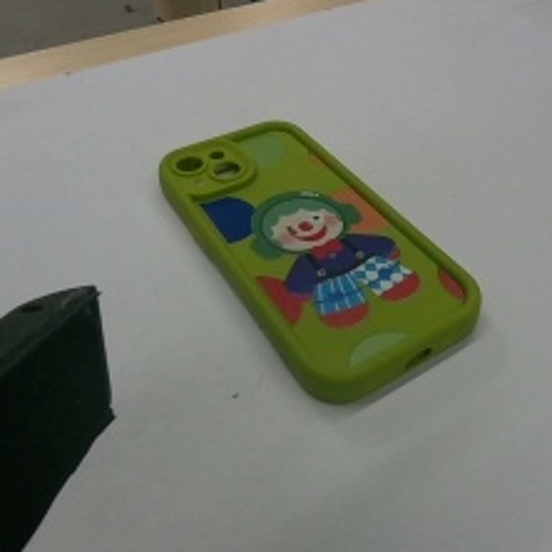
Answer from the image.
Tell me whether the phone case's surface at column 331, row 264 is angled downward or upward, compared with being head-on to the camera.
Upward
